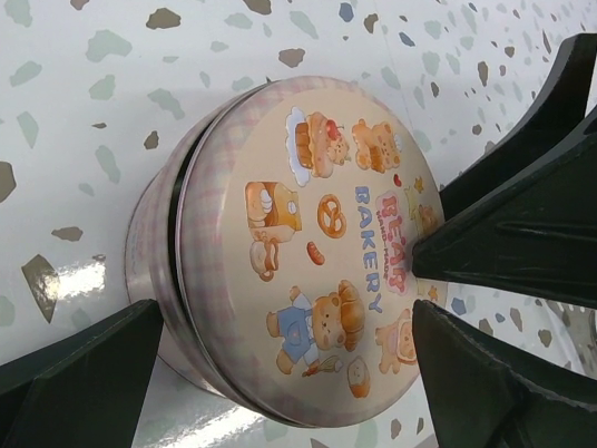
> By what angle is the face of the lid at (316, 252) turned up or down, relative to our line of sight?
6° up
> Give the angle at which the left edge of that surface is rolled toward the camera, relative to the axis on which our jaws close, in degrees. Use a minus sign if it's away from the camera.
40
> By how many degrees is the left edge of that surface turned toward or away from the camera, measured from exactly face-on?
42° toward the camera
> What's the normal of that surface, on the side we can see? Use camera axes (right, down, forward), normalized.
(0.63, -0.13, -0.77)
